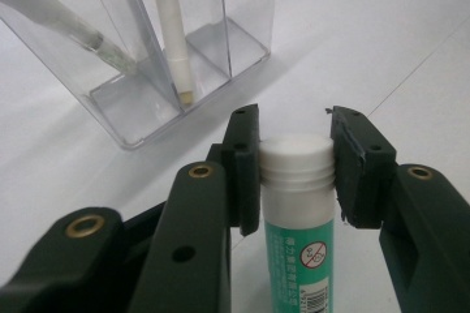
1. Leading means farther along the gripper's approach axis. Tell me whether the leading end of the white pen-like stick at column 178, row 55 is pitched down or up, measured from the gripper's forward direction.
down
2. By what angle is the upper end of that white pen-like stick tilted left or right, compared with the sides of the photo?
12 degrees left
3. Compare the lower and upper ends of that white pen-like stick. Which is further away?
lower
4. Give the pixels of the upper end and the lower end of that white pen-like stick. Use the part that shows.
column 166, row 0 and column 188, row 104
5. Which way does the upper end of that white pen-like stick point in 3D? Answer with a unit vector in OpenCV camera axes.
[0.02, -0.44, -0.90]
